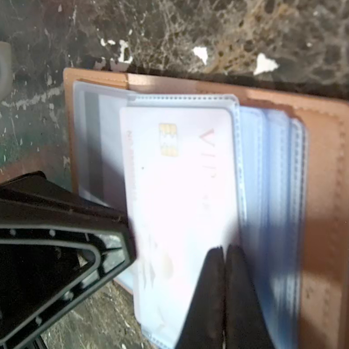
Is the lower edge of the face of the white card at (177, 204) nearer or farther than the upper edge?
farther
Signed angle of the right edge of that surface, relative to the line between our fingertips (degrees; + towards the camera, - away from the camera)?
36
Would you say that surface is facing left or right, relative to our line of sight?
left
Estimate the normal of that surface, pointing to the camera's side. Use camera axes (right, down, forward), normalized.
(-0.69, 0.26, -0.68)
